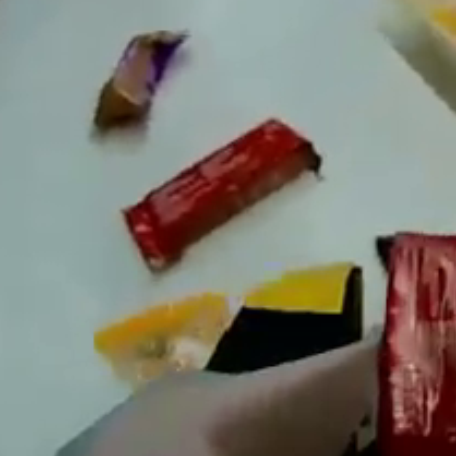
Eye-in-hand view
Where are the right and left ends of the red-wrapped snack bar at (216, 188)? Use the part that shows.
(302, 131) and (132, 244)
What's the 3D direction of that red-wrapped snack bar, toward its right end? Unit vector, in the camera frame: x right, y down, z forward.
[0.82, -0.57, 0.01]
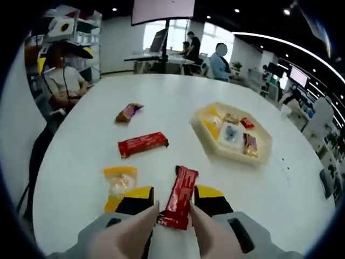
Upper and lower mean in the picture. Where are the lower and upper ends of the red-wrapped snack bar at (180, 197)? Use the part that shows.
(172, 227) and (187, 167)
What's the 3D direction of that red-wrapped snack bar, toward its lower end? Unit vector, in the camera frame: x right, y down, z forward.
[-0.25, 0.59, -0.77]
